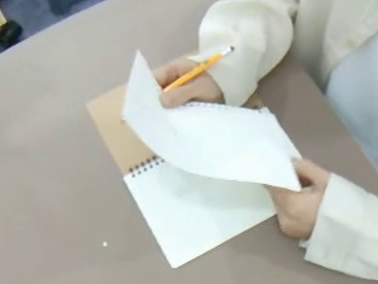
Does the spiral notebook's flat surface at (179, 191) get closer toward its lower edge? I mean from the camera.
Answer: Yes.
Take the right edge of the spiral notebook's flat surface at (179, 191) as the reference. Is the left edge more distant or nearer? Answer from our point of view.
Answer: More distant.
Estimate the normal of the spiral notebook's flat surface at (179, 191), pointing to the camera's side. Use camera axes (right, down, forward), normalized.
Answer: (-0.11, -0.52, -0.85)
